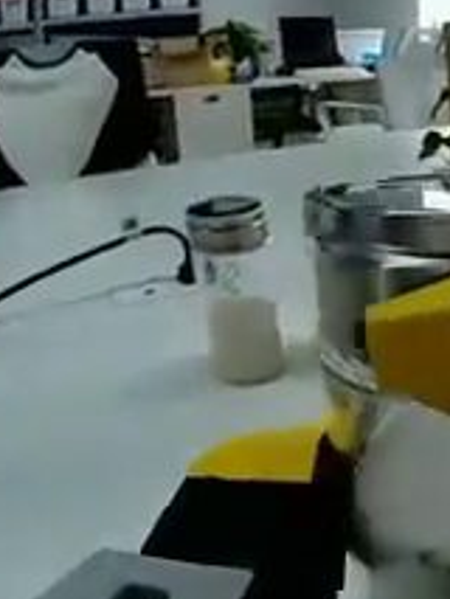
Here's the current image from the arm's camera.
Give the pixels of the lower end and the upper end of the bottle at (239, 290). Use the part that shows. (254, 383) and (228, 196)
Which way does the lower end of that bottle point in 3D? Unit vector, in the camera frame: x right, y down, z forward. [0.12, 0.91, 0.39]
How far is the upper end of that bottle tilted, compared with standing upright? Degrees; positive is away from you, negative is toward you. 1
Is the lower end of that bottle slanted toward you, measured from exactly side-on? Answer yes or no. No
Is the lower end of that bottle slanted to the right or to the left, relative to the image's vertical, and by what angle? Right by 8 deg
